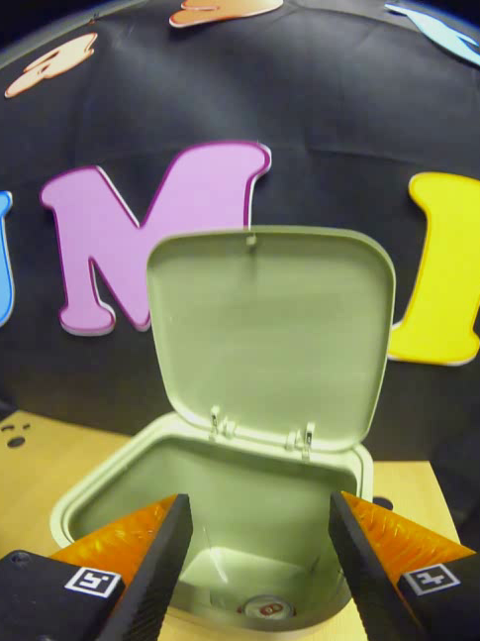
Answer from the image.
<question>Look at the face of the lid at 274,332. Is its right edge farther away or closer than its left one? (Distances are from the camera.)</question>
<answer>closer</answer>
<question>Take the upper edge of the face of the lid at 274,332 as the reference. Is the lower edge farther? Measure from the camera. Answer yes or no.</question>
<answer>yes</answer>
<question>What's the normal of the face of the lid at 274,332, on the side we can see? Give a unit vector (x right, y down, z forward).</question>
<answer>(-0.42, 0.31, -0.86)</answer>
